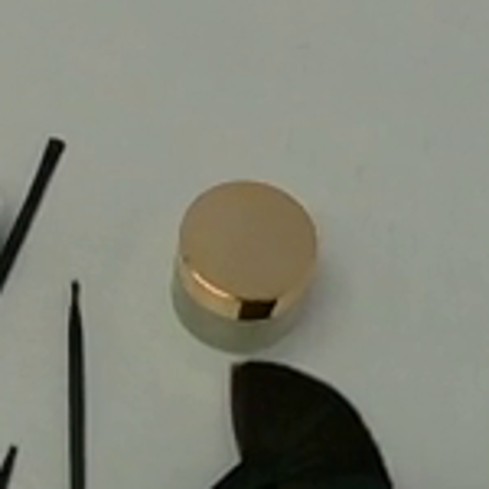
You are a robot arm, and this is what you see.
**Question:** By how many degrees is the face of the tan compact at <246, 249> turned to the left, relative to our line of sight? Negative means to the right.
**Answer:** -6

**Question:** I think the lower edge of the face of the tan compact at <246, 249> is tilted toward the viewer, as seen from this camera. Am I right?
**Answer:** yes

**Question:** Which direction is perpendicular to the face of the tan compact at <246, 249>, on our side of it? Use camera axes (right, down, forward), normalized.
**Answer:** x=0.09, y=-0.42, z=-0.90

